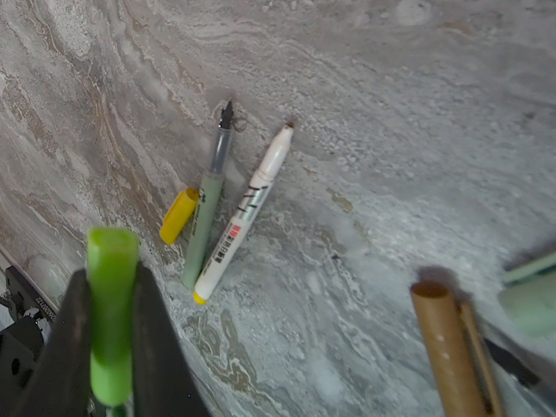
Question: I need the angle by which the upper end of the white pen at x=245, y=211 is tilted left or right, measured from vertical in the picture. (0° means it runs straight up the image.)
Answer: 28 degrees right

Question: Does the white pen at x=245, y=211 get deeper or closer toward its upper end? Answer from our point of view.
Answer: Closer

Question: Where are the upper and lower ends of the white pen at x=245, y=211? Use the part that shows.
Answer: x=292, y=124 and x=197, y=303

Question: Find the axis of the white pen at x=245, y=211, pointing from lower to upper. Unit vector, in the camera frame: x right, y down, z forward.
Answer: (0.45, -0.71, -0.55)

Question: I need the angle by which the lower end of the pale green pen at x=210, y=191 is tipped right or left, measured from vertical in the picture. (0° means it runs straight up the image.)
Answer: 13 degrees left

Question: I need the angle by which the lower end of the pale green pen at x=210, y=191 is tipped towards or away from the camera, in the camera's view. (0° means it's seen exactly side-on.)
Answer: 34 degrees away from the camera

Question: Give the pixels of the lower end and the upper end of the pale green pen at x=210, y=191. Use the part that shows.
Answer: x=187, y=288 and x=231, y=101

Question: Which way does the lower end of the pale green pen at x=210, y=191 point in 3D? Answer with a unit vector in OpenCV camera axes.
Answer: (-0.30, 0.80, 0.52)

